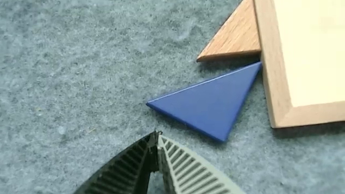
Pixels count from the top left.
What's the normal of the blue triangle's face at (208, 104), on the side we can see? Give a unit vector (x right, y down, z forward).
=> [-0.09, -0.16, -0.98]
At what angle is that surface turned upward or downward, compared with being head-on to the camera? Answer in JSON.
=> {"direction": "up", "degrees": 8}
